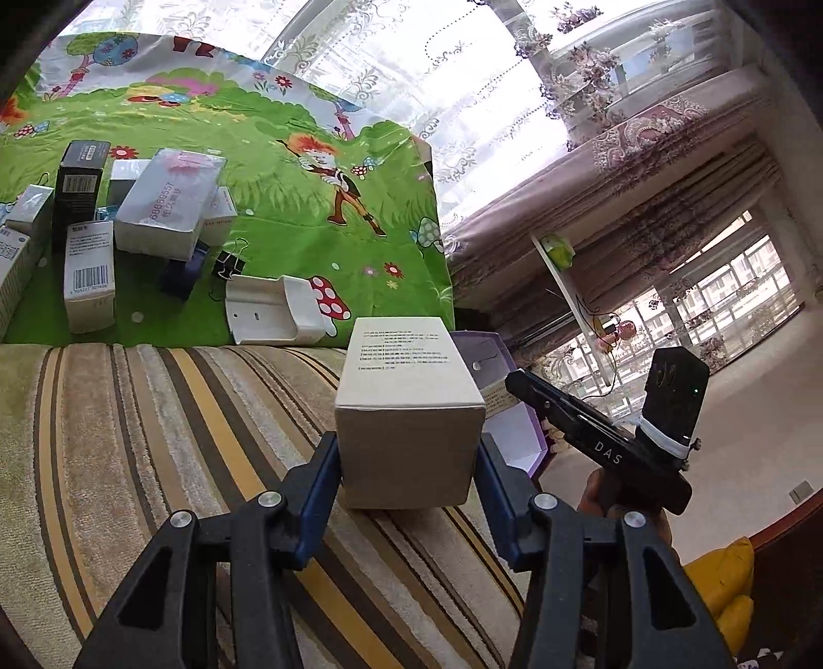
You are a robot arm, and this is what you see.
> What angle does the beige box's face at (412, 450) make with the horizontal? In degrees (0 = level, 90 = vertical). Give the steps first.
Normal (right, down, forward): [0.07, 0.35, -0.93]
Up: [0.68, -0.48, -0.55]
Result: 67°
